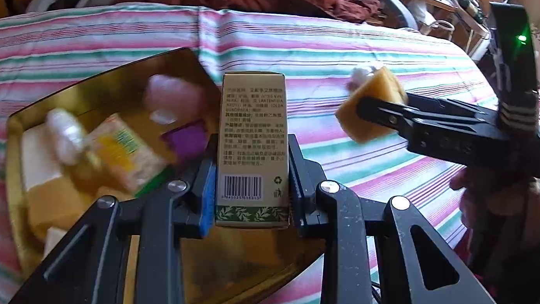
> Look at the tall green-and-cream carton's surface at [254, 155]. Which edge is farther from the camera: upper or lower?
the upper edge
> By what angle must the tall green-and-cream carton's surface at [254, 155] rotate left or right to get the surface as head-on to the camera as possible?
turn it 1 degree left
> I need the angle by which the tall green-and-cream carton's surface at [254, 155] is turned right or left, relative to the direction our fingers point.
1 degree left
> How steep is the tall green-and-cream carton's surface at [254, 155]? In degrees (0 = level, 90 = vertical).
18 degrees
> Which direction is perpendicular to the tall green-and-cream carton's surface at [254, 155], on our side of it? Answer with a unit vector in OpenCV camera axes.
x=0.07, y=-0.16, z=-0.98
